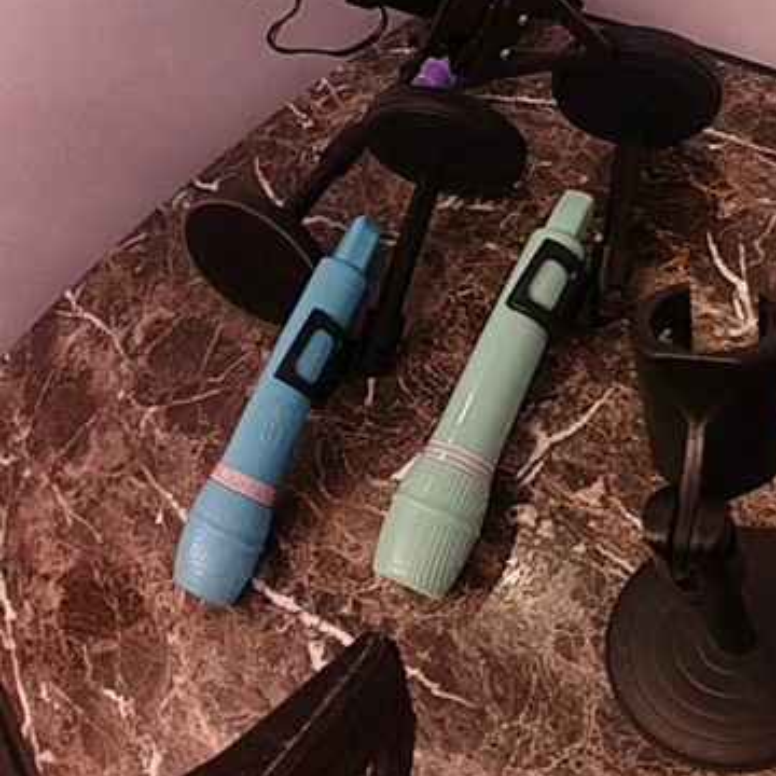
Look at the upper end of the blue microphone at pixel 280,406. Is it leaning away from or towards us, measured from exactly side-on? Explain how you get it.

Ends: upper 372,221; lower 201,598
Axis, lower to upper (right, down, forward): x=0.40, y=-0.89, z=0.23
Result: Away

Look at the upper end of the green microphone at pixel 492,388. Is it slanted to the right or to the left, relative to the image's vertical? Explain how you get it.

Ends: upper 584,193; lower 406,586
Result: Right

